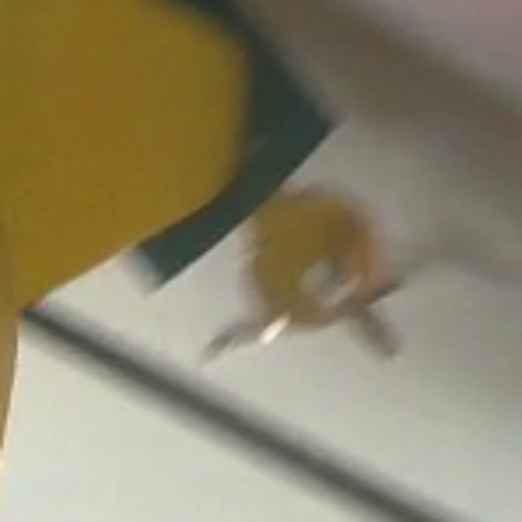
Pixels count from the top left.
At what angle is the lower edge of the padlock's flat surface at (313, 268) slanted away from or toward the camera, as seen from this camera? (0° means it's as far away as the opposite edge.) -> 1 deg away from the camera
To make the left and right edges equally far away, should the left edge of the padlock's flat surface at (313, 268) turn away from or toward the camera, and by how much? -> Turn it 12 deg toward the camera
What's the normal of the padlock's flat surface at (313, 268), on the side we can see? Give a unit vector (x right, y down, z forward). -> [-0.23, 0.01, -0.97]
